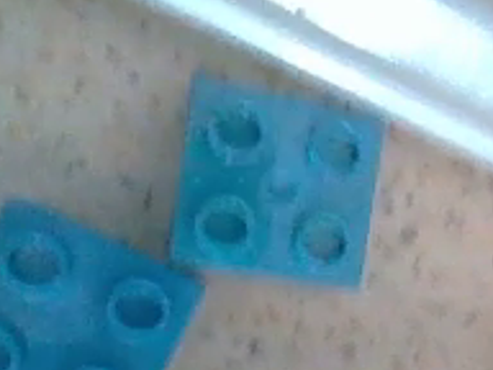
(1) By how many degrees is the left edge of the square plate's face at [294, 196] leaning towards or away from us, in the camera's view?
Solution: towards us by 6 deg
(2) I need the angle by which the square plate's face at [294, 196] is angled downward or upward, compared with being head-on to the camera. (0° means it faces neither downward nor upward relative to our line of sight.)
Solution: downward by 1 deg
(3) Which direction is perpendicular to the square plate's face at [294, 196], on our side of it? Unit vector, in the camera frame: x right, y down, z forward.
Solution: x=0.06, y=0.00, z=-1.00
